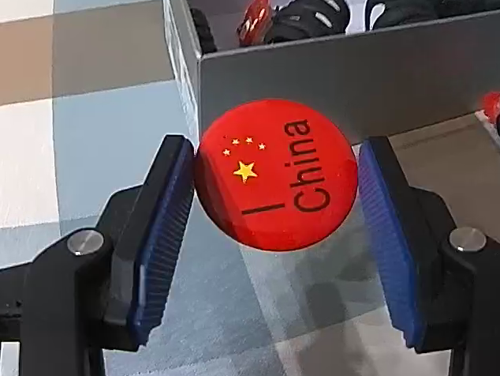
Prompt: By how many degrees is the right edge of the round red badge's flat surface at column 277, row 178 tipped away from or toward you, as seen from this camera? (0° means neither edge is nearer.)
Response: 5 degrees away

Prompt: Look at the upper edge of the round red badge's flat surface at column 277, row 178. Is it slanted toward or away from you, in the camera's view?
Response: away

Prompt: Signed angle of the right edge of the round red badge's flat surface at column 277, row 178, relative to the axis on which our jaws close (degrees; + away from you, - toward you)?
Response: 4

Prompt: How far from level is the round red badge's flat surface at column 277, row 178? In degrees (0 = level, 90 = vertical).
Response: 12 degrees

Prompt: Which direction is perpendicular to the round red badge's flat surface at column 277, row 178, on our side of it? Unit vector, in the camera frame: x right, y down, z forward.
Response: x=0.03, y=-0.32, z=-0.95

